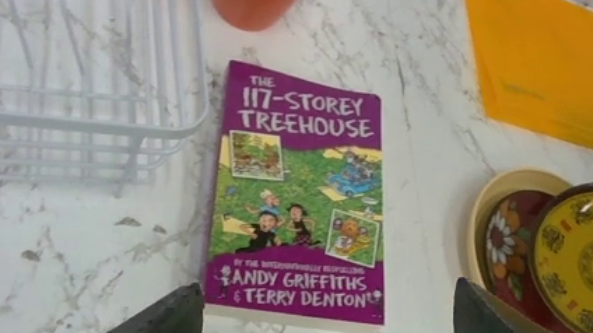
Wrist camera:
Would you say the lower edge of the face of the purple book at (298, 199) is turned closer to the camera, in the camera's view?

yes

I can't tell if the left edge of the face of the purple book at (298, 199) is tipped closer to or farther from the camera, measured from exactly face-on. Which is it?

closer

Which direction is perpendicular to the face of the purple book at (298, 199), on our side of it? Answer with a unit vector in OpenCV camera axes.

x=0.33, y=-0.47, z=-0.82

